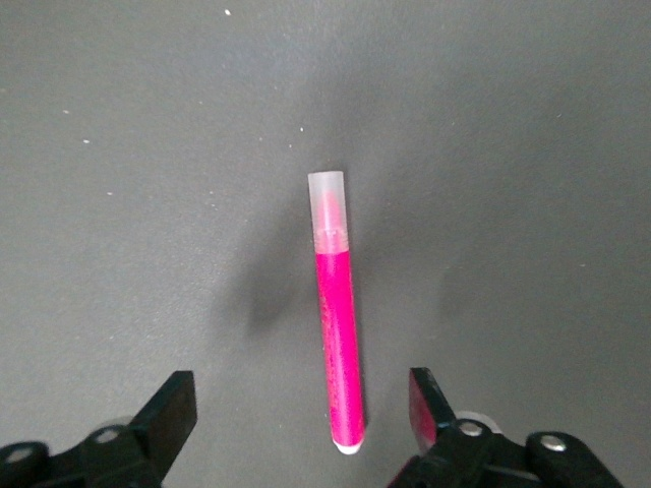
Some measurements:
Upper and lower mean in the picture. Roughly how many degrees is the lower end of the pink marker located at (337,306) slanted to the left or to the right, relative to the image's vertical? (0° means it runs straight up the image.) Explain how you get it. Ends: lower (353,453); upper (323,172)
Result: 6 degrees right
